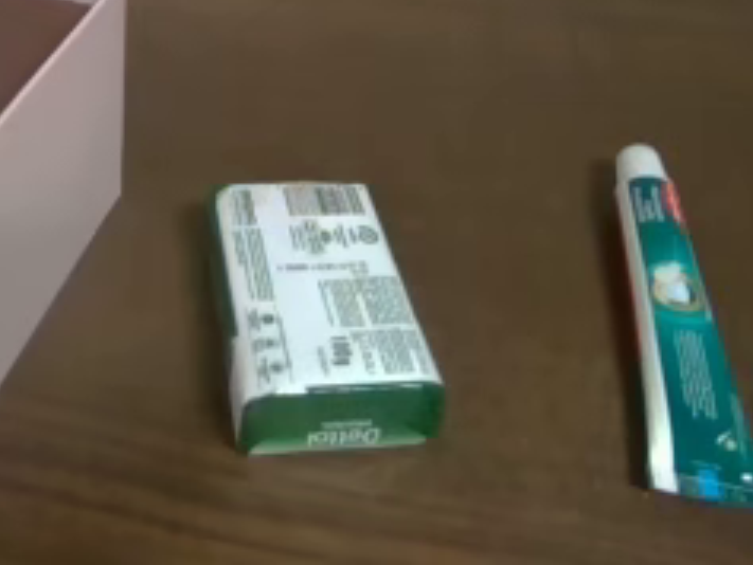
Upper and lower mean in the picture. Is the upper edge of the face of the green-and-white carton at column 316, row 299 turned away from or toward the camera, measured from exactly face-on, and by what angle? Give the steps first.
Normal (right, down, forward): x=0.12, y=-0.71, z=-0.69
Result: 45 degrees away

